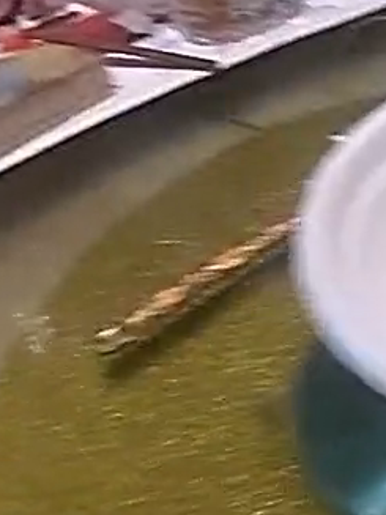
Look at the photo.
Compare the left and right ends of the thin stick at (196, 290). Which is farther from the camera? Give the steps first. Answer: Ends: right (296, 226); left (99, 358)
Axis, left to right (right, down, forward): x=0.83, y=-0.48, z=0.29
Result: Right.
